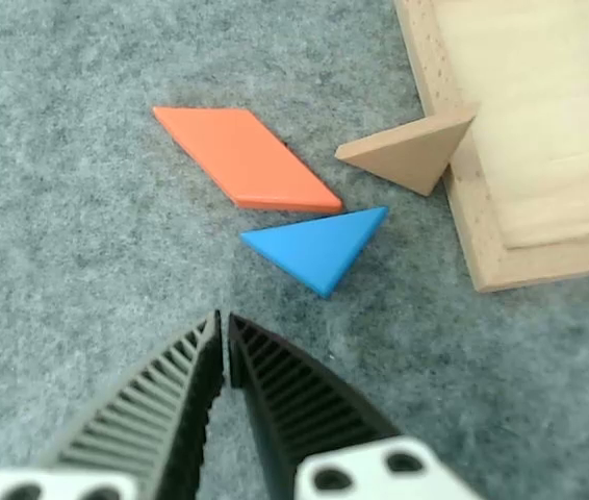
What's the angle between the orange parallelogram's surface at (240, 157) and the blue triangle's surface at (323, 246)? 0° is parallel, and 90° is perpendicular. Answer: 1 degree
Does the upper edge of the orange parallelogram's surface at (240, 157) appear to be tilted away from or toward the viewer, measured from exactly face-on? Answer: away from the viewer
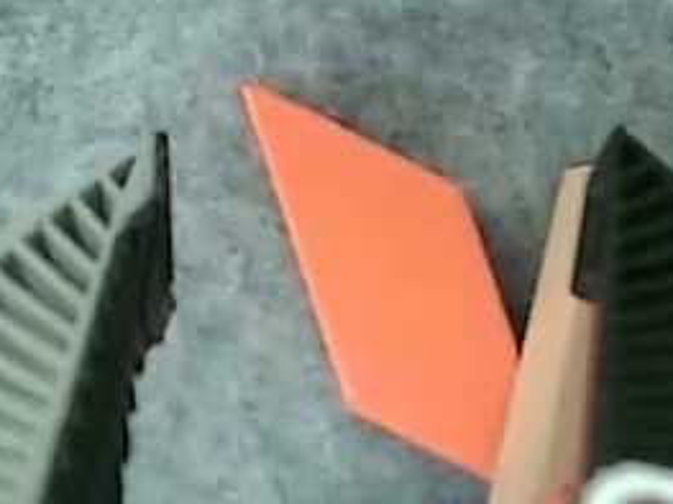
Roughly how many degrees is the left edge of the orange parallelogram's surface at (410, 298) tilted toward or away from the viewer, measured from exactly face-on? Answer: toward the viewer by 4 degrees
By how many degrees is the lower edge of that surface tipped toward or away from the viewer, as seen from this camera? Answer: away from the viewer by 8 degrees
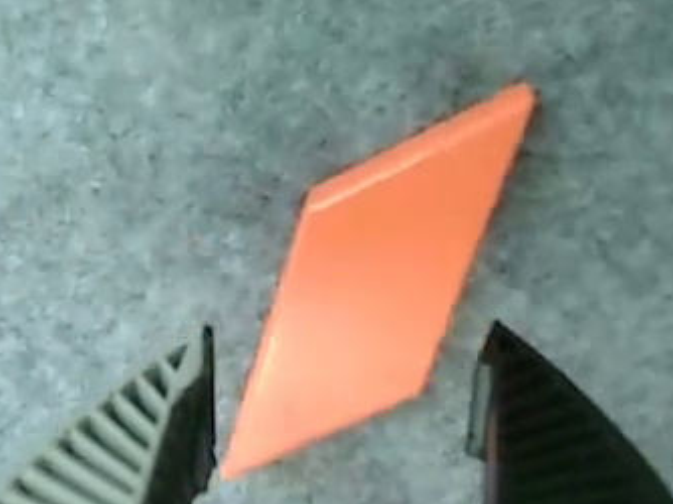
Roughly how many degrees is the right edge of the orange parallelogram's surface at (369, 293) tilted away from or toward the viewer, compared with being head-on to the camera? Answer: away from the viewer by 3 degrees
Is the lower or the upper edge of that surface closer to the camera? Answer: the upper edge
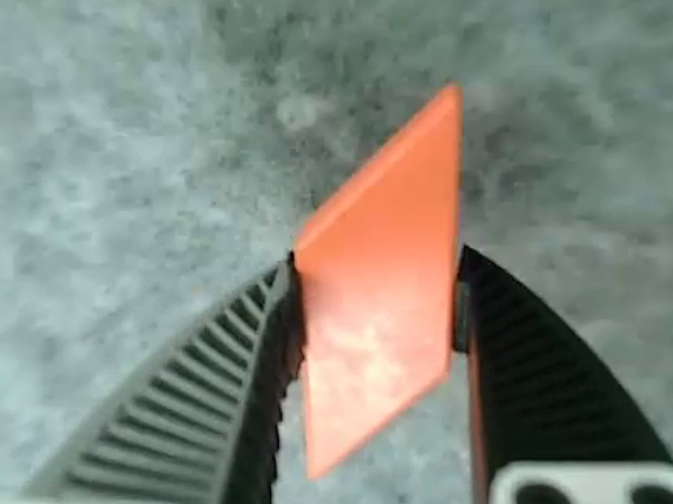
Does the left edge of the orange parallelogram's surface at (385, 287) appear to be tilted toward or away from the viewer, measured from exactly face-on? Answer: away from the viewer
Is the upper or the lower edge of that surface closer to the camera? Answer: the upper edge
